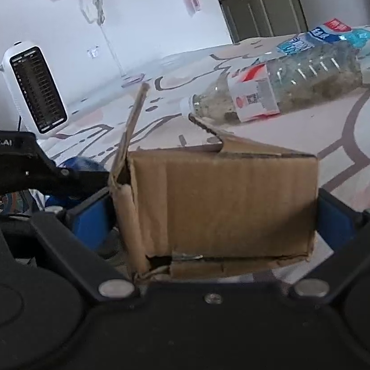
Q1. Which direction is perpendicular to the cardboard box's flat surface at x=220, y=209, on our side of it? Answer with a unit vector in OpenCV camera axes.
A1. x=-0.03, y=0.26, z=-0.97

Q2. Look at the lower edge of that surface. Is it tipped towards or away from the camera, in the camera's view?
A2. Away.

